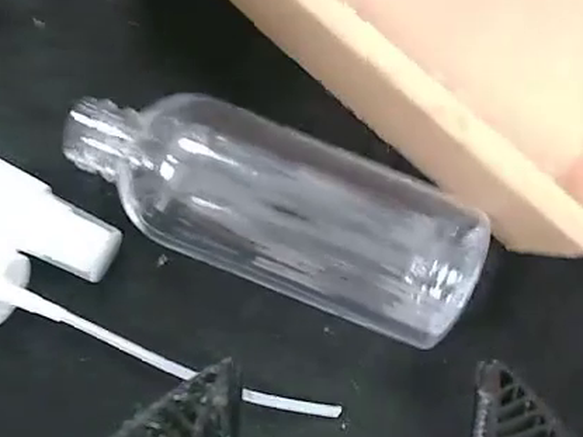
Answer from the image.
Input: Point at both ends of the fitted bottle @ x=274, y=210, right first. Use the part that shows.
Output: x=470, y=295 and x=68, y=119
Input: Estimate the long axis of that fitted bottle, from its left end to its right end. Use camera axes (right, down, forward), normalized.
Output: [0.92, 0.40, 0.00]
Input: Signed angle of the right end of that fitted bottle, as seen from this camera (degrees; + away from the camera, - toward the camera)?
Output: -2
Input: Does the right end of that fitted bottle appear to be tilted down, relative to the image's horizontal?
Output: Yep
